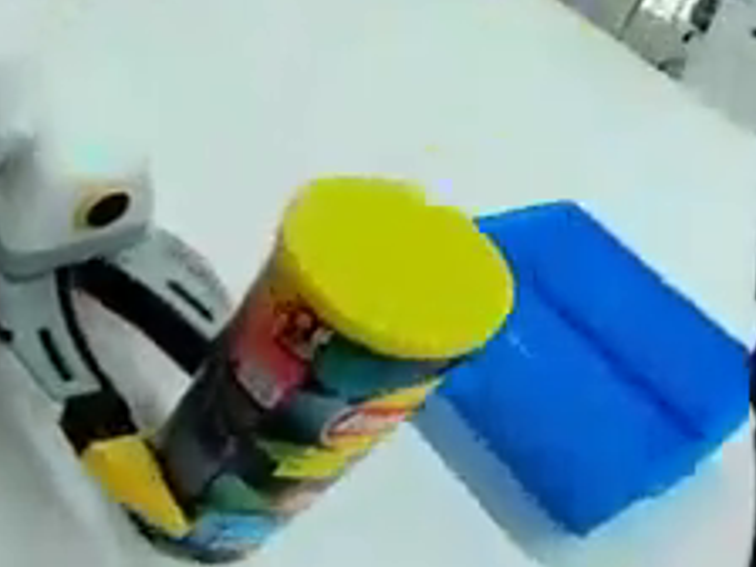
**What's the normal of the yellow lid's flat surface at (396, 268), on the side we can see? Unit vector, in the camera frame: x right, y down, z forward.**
[0.43, -0.62, -0.65]

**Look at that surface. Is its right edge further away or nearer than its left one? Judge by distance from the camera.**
further away

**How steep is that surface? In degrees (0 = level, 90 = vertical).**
2°

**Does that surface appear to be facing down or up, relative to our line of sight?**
up

